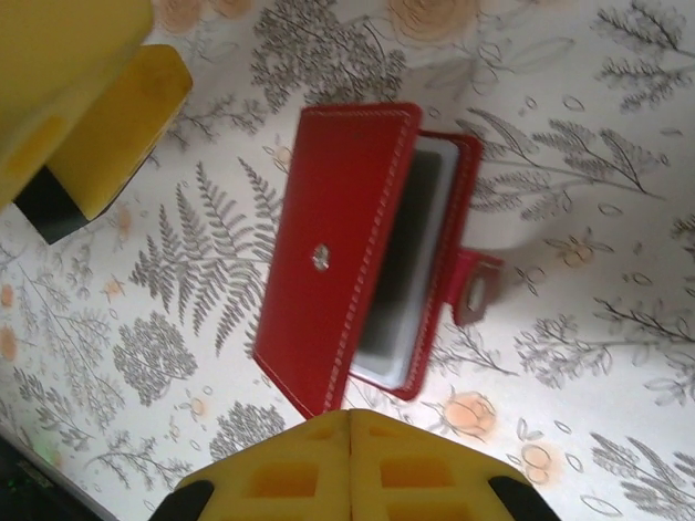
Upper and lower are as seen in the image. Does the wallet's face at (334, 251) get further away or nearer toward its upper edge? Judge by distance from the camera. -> Further away.
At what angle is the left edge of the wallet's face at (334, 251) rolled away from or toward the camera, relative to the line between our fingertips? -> Away by 53 degrees.
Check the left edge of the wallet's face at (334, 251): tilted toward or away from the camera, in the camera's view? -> Away.
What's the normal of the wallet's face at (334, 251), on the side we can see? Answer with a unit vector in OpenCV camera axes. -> x=-0.80, y=-0.15, z=-0.58
